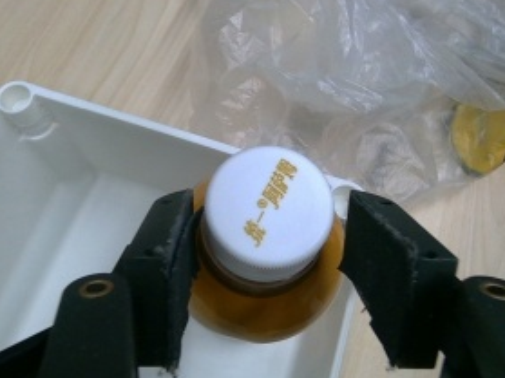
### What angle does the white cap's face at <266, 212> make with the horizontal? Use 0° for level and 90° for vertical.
3 deg.

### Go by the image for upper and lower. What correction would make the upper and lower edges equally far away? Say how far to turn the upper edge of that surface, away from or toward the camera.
Turn it 19 deg toward the camera.

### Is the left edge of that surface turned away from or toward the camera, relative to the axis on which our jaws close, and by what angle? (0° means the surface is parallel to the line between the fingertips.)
4 deg toward.

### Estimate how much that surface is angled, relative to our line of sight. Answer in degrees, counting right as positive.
8

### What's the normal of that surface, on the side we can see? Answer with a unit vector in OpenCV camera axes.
(0.10, -0.38, -0.92)

